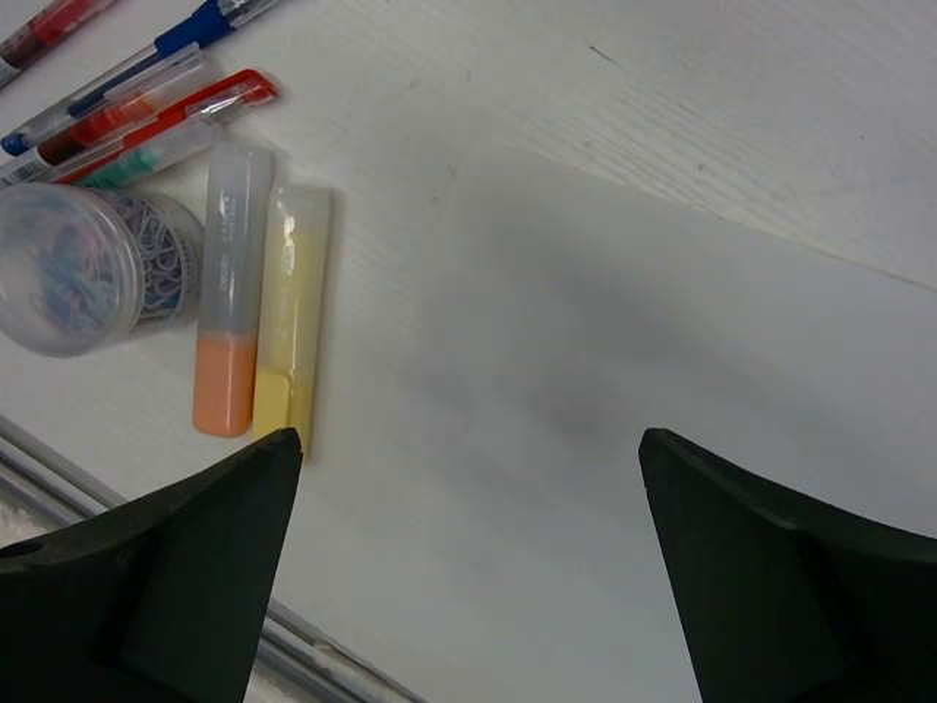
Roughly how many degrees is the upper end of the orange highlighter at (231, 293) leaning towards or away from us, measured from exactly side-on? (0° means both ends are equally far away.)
1° towards us
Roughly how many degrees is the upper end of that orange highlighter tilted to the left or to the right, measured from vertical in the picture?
4° to the right
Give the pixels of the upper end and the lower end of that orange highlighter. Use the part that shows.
(242, 144) and (222, 437)
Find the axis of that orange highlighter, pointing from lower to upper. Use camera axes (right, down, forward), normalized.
x=0.10, y=-0.99, z=-0.07
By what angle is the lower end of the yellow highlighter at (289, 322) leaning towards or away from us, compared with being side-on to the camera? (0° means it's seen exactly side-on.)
6° away from us
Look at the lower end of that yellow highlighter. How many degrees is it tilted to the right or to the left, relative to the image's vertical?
6° to the left
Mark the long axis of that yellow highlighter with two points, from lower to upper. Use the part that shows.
(276, 458) and (304, 184)
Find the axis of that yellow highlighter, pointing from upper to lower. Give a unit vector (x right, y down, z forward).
x=-0.14, y=0.98, z=0.11
